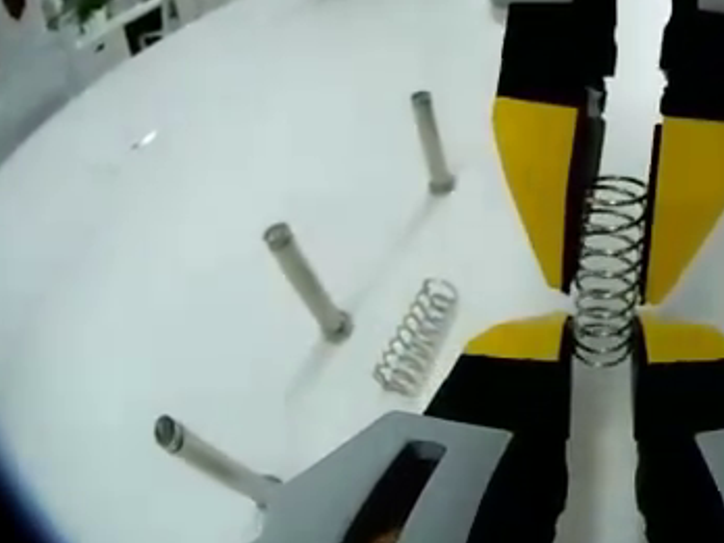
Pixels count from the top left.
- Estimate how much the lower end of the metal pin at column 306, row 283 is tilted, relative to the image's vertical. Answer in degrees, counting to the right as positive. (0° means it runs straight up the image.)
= 33
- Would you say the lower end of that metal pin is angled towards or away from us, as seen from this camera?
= away from us
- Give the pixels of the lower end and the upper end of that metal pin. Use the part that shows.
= column 345, row 339 and column 271, row 225
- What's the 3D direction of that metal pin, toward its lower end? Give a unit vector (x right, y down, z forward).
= x=0.34, y=0.65, z=0.68
